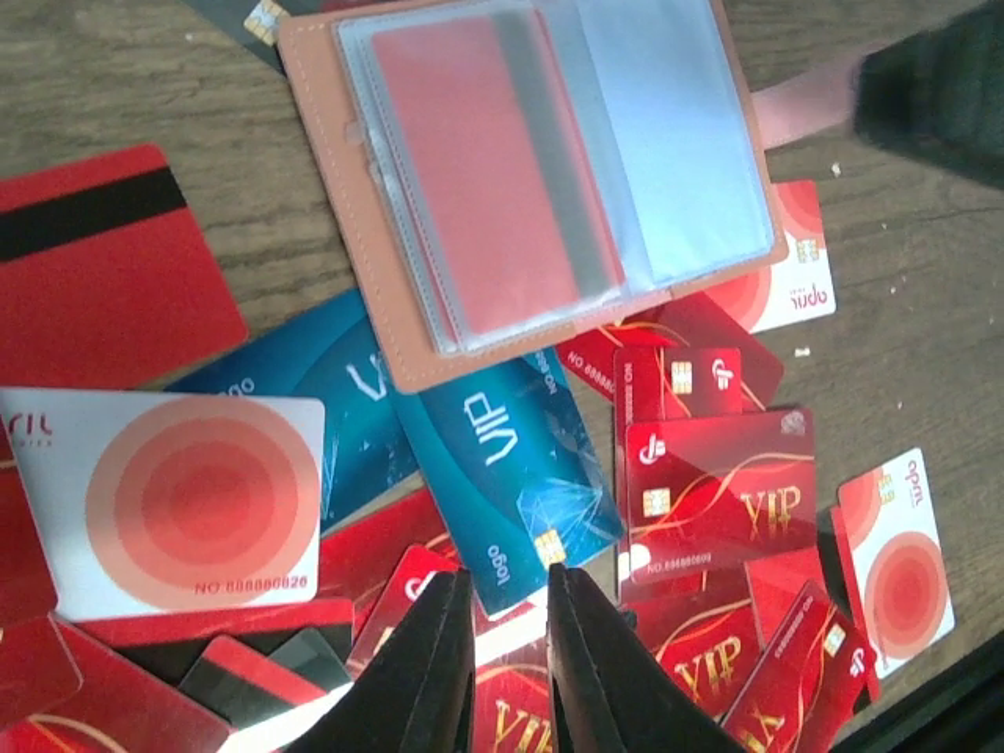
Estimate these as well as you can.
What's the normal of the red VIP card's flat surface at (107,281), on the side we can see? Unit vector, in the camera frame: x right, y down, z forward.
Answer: (0.39, -0.03, -0.92)
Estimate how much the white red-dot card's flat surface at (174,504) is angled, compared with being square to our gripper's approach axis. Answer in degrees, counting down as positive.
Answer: -27
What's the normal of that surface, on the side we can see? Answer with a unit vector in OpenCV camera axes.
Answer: (0.39, -0.04, -0.92)
